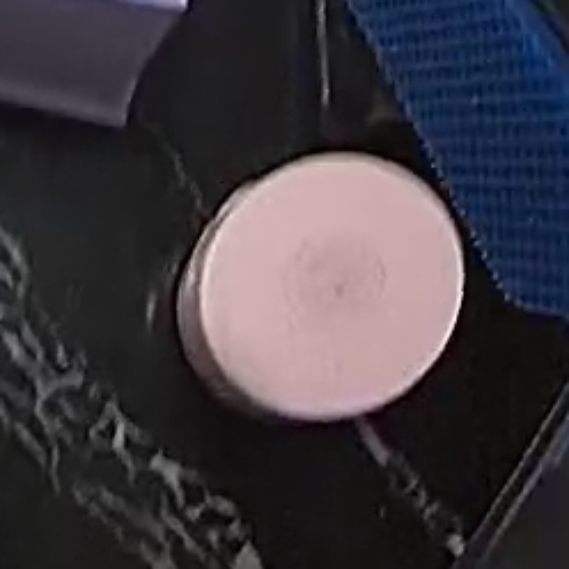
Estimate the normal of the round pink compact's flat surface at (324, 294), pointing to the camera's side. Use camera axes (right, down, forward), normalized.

x=0.31, y=-0.16, z=-0.94

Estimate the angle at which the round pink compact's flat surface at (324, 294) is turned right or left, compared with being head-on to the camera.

Right by 20°.

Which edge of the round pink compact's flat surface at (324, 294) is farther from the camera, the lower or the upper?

Upper.

